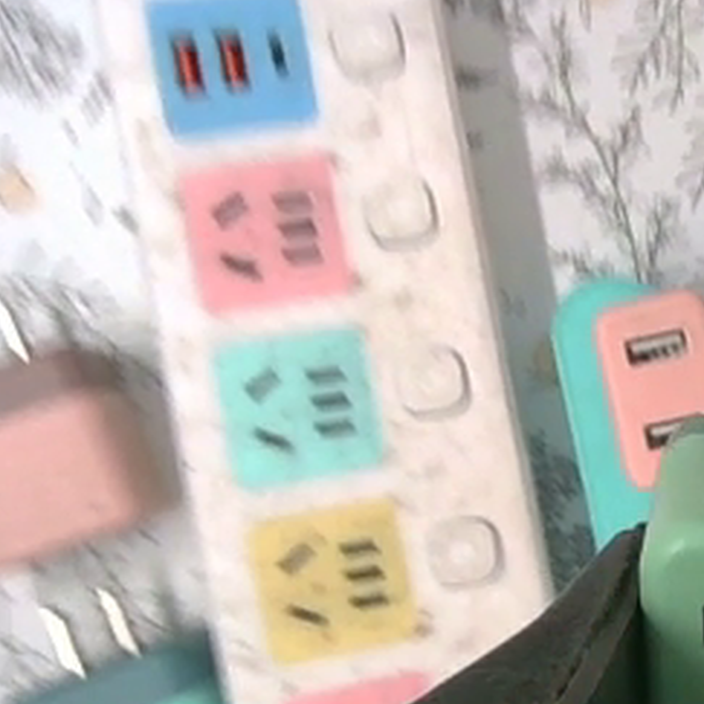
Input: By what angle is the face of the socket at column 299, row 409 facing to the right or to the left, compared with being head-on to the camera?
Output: 11 degrees left.
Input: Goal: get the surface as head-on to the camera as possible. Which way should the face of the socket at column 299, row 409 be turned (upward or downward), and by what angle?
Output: Turn it 3 degrees down.
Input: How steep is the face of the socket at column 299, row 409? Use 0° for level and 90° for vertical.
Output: 0 degrees.
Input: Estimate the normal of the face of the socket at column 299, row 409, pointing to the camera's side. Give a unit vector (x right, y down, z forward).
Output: (-0.15, -0.10, -0.98)
